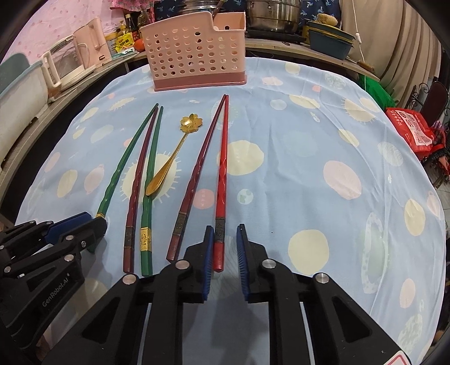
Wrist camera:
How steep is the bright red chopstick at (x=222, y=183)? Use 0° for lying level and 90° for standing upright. 1 degree
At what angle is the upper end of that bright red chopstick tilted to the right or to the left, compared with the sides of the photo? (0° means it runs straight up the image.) right by 3 degrees
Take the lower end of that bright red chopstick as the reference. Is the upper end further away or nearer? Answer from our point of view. further away
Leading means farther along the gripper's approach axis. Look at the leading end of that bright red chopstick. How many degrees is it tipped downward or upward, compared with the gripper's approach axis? up by 41 degrees
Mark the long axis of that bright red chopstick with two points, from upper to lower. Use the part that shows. (x=227, y=95) and (x=217, y=272)
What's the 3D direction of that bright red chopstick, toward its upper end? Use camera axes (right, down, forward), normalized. (0.03, -0.81, 0.59)
